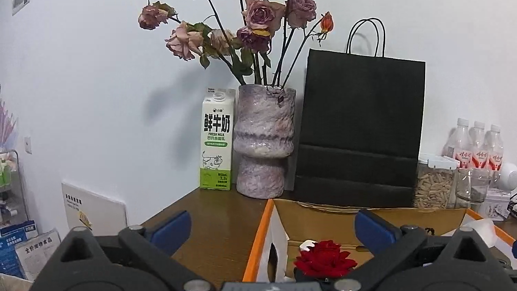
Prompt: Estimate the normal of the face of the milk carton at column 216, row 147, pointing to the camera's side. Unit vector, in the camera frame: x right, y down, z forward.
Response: [0.00, 0.13, -0.99]

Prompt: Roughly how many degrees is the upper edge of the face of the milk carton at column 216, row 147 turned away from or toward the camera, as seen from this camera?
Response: 8 deg toward

